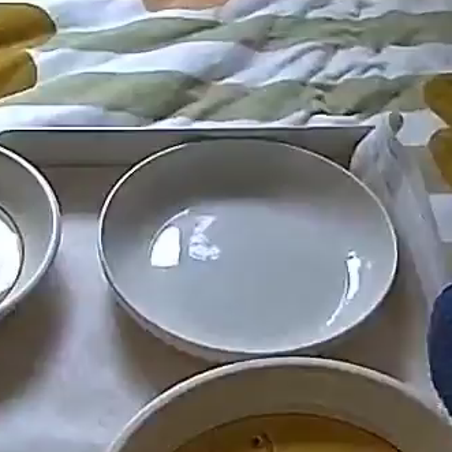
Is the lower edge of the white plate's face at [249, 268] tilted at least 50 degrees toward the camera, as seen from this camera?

no

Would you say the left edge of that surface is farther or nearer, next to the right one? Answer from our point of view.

nearer

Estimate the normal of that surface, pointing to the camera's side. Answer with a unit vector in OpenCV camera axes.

[0.09, -0.70, -0.71]

